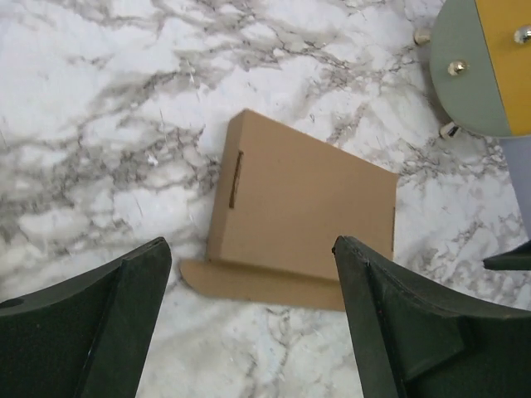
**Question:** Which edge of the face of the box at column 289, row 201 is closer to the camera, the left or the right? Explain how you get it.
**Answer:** Normal (right, down, forward): (0.51, -0.15, -0.84)
Result: left

